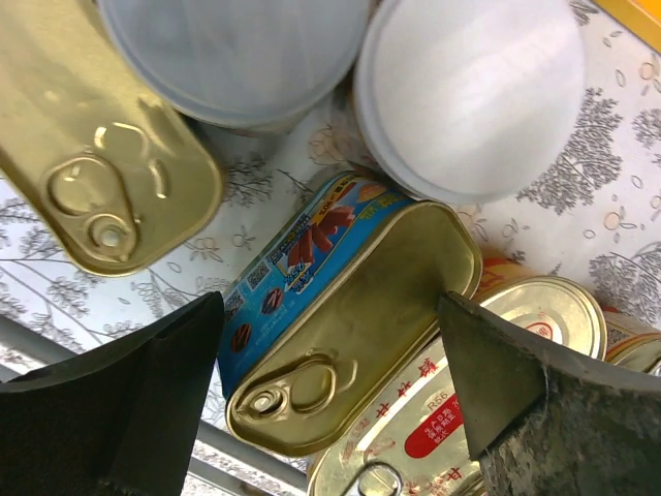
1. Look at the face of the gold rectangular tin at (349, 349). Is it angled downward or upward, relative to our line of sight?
downward
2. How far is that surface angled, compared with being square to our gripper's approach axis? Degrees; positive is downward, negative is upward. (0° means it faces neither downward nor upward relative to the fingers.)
-29
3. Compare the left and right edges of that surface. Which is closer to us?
the left edge
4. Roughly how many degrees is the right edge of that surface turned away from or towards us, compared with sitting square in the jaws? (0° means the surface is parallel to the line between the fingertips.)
24° away from us
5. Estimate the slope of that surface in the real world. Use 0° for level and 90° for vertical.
18°
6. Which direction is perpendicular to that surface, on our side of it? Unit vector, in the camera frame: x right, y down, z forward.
x=0.40, y=0.31, z=-0.86
